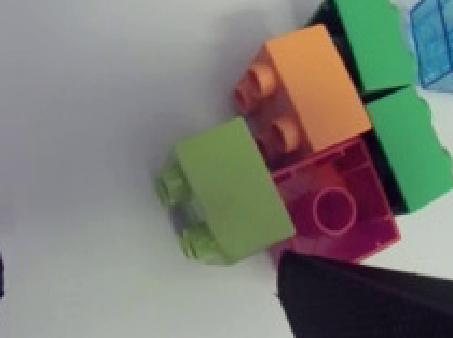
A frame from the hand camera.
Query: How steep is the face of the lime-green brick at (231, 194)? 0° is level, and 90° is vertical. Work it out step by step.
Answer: Normal (right, down, forward): (0.18, -0.19, -0.97)
Up: (0.20, -0.17, -0.96)
Result: 2 degrees
